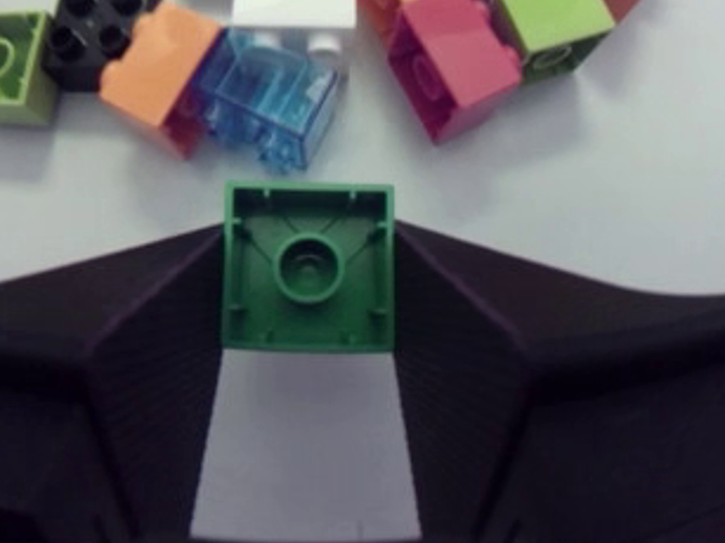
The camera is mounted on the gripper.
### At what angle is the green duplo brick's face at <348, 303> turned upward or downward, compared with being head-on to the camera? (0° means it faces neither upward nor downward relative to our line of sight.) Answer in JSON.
{"direction": "up", "degrees": 2}

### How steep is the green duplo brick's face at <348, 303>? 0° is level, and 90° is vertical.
2 degrees

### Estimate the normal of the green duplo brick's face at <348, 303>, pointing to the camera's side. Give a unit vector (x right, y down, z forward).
(0.10, -0.10, -0.99)

